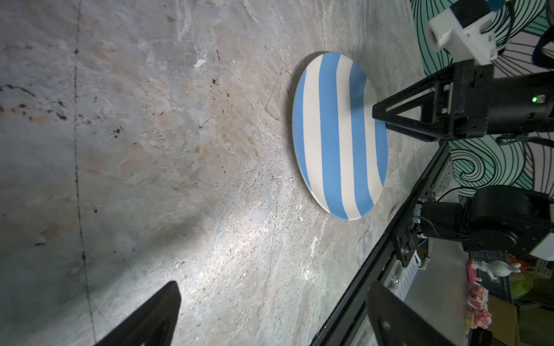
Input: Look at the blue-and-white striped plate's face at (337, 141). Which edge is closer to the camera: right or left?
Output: left
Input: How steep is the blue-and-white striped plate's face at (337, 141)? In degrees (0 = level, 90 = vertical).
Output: 0°
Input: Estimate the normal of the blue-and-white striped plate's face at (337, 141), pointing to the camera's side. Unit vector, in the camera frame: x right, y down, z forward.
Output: x=0.58, y=-0.06, z=-0.81
